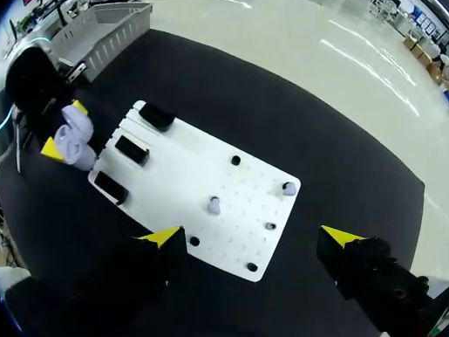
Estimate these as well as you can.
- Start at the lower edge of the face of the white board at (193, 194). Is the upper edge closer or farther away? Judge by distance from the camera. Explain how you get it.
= Normal (right, down, forward): (0.05, -0.28, -0.96)
Result: farther away
